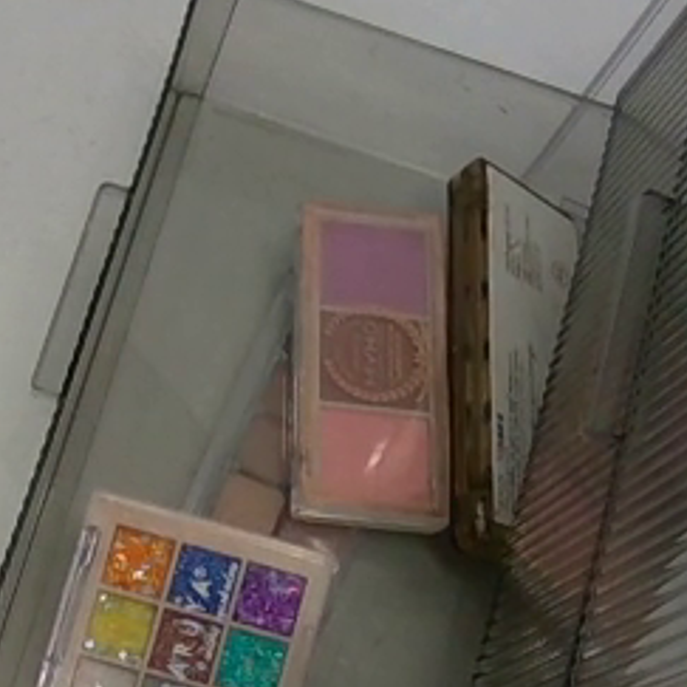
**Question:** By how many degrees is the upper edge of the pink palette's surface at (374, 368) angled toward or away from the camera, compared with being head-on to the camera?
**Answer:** away by 30°

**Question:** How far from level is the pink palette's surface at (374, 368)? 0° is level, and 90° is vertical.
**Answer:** 5°

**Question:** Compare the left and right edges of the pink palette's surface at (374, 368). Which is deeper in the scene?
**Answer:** right

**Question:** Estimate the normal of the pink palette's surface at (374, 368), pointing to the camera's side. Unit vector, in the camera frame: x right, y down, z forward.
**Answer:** [0.24, -0.50, -0.83]

